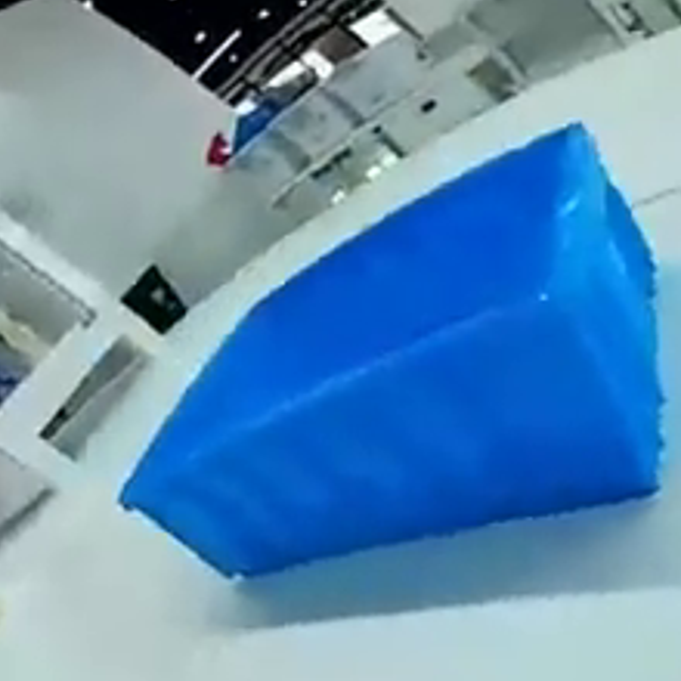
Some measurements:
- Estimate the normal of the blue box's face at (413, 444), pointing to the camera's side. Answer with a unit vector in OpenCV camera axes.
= x=-0.26, y=0.62, z=-0.74
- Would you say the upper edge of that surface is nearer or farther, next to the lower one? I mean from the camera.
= nearer
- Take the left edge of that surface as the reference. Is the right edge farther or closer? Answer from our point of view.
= closer
